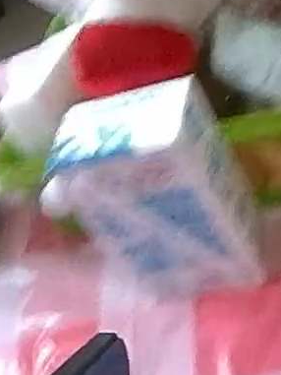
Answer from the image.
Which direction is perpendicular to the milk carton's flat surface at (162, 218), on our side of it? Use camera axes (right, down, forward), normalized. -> x=-0.13, y=0.73, z=-0.67
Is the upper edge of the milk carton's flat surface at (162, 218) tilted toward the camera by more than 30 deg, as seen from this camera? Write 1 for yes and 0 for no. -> 1
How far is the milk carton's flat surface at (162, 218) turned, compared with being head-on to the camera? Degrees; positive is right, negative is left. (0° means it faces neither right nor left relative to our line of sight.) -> -9
